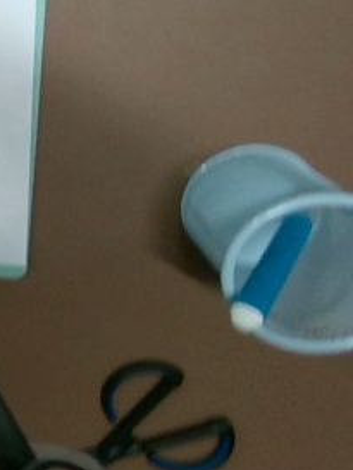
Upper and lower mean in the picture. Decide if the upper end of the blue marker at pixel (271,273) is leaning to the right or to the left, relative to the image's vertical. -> right
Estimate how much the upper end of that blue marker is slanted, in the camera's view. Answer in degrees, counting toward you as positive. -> -50
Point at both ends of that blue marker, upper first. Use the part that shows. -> (304,215) and (239,329)
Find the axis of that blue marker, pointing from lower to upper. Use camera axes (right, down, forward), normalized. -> x=0.37, y=-0.55, z=0.75
